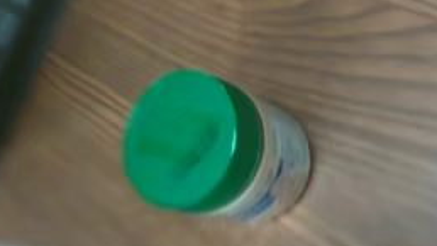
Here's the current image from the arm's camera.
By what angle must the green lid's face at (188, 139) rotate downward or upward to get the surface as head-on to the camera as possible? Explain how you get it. Normal (right, down, forward): x=-0.52, y=-0.19, z=-0.83
Result: turn it downward by 11°
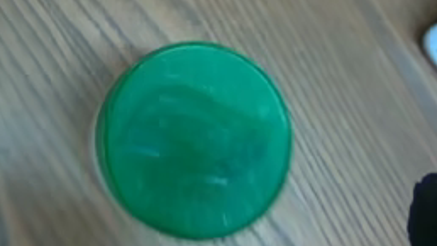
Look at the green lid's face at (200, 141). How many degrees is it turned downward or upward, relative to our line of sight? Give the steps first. Normal (right, down, forward): x=0.22, y=0.01, z=-0.97
Result: downward by 3°
